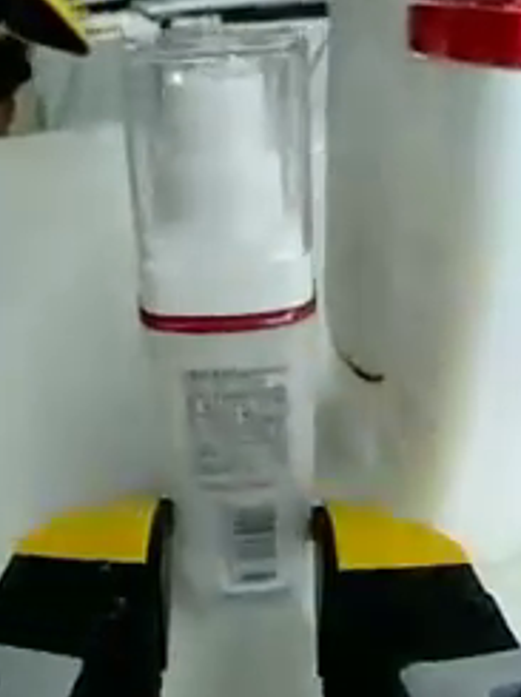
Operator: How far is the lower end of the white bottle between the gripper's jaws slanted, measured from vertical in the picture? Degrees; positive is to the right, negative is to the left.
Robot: 4
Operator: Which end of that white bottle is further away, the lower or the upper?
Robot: lower
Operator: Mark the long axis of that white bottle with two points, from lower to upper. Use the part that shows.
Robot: (249, 592) and (210, 31)
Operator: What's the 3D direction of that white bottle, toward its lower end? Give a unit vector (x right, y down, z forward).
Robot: [0.04, 0.89, 0.46]
